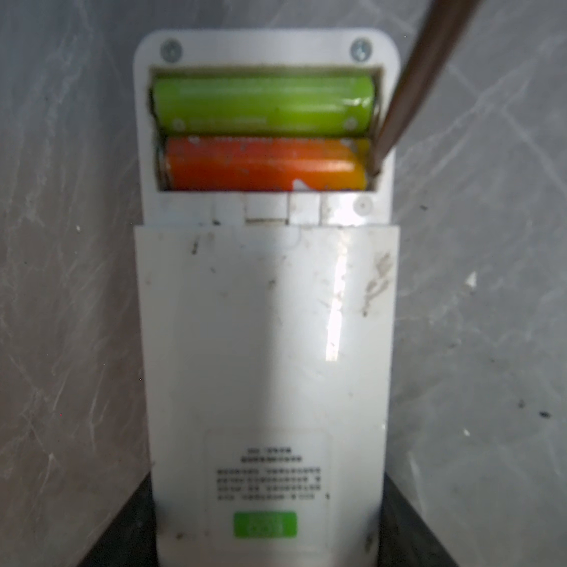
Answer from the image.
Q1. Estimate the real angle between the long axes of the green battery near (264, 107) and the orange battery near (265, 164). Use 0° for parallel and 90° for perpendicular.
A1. 1°

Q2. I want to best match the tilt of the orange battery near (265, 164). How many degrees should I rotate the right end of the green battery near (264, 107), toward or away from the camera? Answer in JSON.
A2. {"turn": "none", "degrees": 0}

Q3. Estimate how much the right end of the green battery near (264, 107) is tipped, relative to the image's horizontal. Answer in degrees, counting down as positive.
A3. 2

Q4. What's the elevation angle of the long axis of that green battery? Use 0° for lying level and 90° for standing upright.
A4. 22°

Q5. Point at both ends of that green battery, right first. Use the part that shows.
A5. (373, 111) and (153, 103)

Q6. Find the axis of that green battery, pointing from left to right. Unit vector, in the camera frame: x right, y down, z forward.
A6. (1.00, 0.03, 0.05)

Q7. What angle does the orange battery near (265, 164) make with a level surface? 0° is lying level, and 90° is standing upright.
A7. 21°

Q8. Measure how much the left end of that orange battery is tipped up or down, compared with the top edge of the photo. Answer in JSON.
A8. {"direction": "up", "degrees": 1}

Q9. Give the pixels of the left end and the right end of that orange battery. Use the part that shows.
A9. (160, 163) and (368, 166)

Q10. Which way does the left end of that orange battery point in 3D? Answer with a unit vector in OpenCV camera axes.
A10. (-1.00, -0.01, -0.03)

